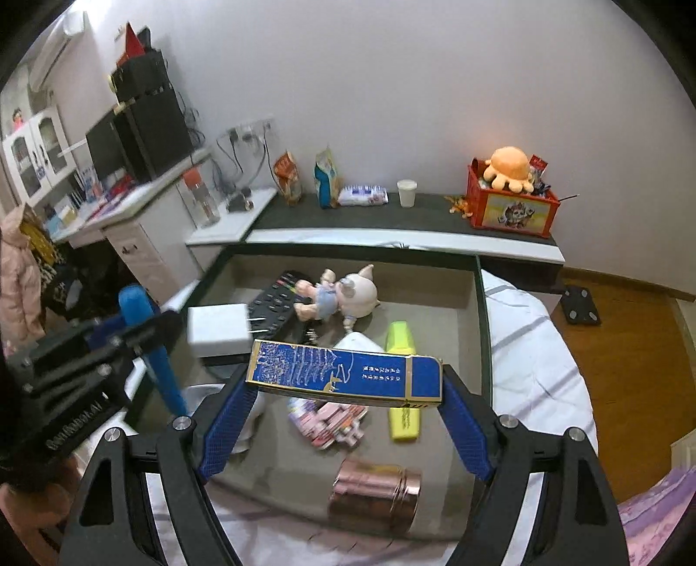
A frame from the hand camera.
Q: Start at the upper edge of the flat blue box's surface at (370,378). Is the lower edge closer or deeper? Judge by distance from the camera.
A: Closer
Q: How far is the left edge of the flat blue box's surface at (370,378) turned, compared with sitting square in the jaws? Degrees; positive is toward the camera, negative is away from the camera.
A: -1
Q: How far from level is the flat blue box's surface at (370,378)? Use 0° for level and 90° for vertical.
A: 10 degrees
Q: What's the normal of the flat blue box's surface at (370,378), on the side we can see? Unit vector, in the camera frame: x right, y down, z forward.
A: x=-0.01, y=-0.60, z=-0.80
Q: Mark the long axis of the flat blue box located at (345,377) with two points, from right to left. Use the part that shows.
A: (444,383) and (247,362)
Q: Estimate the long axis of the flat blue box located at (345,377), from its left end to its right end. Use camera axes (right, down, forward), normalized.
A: x=0.99, y=0.09, z=-0.06
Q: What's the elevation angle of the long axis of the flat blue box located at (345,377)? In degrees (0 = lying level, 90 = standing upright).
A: 8 degrees
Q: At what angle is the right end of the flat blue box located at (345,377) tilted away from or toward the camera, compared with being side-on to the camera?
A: Toward the camera by 2 degrees
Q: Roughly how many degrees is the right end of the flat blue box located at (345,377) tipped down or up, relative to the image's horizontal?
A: Down by 6 degrees
